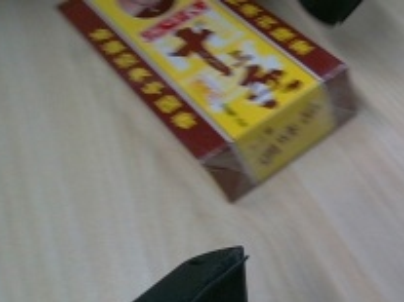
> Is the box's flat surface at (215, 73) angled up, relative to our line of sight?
Yep
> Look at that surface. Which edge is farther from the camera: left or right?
Left
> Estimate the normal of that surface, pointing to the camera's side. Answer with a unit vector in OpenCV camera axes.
x=-0.40, y=-0.61, z=-0.68
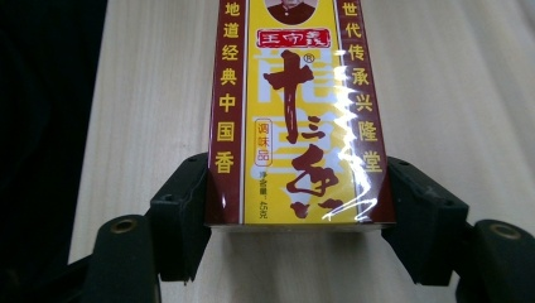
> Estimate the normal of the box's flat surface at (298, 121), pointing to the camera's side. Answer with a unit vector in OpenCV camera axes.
x=-0.01, y=-0.32, z=-0.95
